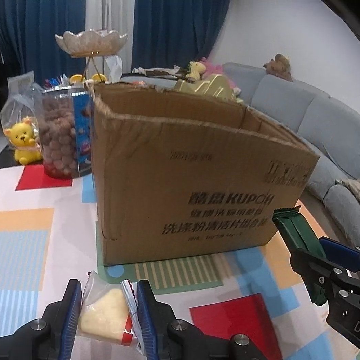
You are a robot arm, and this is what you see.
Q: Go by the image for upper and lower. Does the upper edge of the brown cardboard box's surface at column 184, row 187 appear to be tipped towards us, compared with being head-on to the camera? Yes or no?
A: yes
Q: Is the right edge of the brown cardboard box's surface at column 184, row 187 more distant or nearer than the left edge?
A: more distant
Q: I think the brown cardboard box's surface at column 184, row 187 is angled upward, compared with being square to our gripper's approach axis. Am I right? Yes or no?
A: no
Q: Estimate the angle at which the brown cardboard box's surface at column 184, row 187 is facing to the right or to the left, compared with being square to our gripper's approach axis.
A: right by 7°
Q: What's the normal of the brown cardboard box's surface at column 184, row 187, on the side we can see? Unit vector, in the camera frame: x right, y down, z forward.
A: [0.35, 0.57, -0.74]
